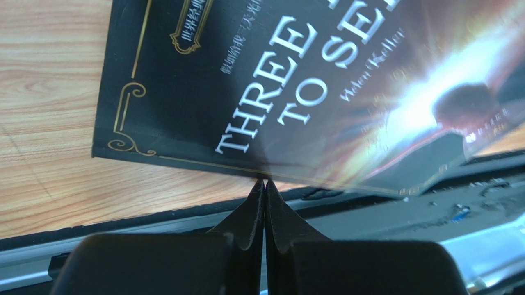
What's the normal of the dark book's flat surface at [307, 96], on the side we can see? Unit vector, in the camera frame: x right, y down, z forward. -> (0.23, 0.67, -0.71)
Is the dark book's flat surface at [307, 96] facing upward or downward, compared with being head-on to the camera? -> downward
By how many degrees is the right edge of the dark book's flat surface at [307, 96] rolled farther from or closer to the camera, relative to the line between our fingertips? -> 14 deg farther from the camera
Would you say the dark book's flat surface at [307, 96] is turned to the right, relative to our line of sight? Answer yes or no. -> yes
